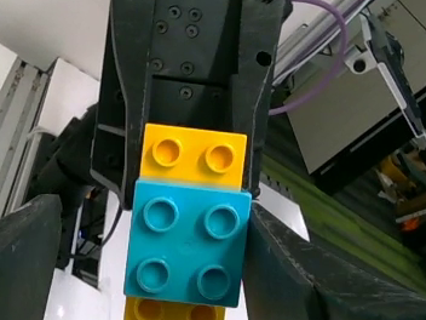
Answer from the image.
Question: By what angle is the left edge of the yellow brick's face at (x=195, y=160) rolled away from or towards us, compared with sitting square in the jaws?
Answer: 2 deg towards

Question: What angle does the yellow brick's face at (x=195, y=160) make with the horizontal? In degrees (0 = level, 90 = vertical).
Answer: 52 deg

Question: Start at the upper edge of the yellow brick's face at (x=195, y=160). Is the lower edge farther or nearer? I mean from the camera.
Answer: Nearer

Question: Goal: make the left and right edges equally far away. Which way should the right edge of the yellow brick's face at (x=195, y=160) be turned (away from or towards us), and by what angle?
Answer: Turn it 5 deg towards us

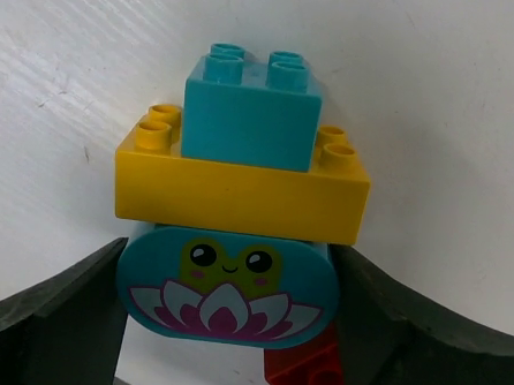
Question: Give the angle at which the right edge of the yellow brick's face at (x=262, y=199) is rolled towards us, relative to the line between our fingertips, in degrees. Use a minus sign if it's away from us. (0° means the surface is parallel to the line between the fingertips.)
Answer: -1

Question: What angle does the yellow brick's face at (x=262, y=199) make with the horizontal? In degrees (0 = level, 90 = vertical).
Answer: 4 deg

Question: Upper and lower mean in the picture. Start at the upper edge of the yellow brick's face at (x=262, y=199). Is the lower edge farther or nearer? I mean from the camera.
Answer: Farther

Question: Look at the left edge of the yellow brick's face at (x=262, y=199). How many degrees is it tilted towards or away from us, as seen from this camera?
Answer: 2 deg towards

